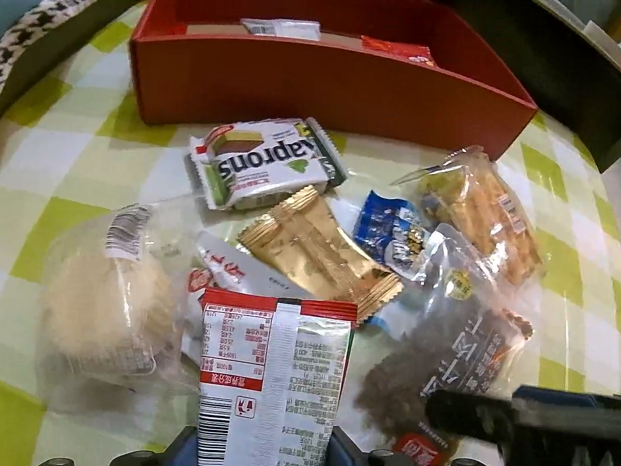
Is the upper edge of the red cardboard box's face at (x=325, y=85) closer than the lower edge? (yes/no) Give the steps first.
Normal (right, down, forward): (0.10, 0.83, -0.55)
Result: Yes.
